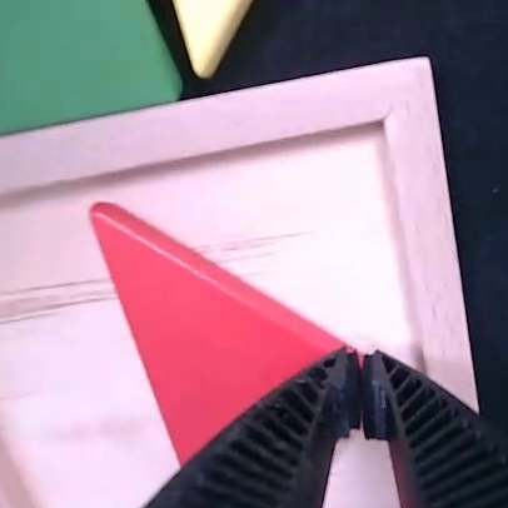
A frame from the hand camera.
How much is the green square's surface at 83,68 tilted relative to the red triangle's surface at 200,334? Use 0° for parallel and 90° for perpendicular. 3 deg.
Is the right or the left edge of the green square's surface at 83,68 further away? Left.
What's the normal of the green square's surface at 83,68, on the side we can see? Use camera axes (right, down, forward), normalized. x=-0.11, y=0.35, z=-0.93
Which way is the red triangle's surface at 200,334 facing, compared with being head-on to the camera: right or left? Left.
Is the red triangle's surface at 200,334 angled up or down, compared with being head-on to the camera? Down.
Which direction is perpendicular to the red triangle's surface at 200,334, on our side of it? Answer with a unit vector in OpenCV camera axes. x=-0.15, y=0.32, z=-0.93
